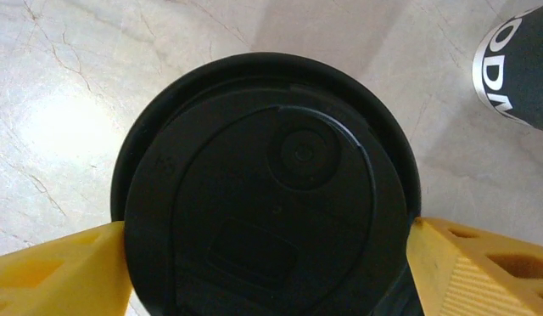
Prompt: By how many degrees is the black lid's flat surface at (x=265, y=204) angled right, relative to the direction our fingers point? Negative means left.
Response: 3

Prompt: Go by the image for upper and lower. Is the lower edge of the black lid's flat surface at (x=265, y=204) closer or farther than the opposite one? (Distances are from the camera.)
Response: Farther

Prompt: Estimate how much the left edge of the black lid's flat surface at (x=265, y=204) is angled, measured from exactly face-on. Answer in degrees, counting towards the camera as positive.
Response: 2

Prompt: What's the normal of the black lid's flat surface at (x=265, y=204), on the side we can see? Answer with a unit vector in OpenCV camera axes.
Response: x=0.05, y=0.17, z=-0.98

